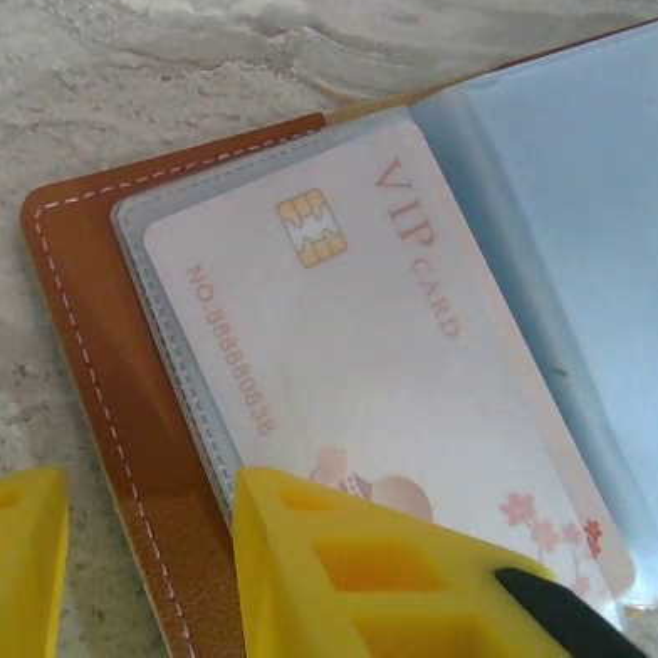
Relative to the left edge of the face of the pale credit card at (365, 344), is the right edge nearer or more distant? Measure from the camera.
More distant
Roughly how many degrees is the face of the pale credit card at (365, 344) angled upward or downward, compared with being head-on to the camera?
3° upward
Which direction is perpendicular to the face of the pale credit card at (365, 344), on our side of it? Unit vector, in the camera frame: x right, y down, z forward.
(0.43, -0.06, -0.90)
